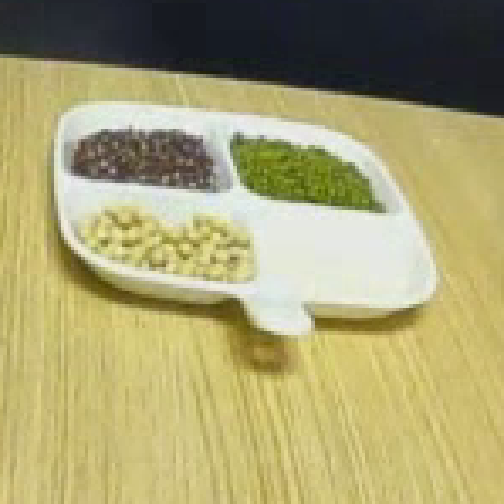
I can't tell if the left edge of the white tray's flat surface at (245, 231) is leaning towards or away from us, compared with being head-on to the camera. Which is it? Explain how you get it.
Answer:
Normal (right, down, forward): x=0.19, y=-0.83, z=-0.52
Result: Towards.
